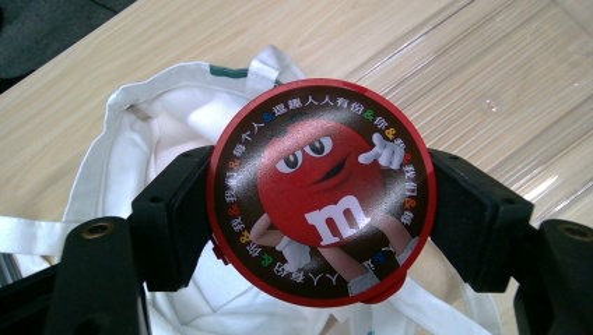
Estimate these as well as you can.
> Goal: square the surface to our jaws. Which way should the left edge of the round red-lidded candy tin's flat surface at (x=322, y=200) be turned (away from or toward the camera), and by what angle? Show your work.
Normal (right, down, forward): x=-0.02, y=-0.09, z=-1.00
Line between the fingertips: x=1.00, y=0.00, z=0.00
Result: Turn it 1 degree toward the camera
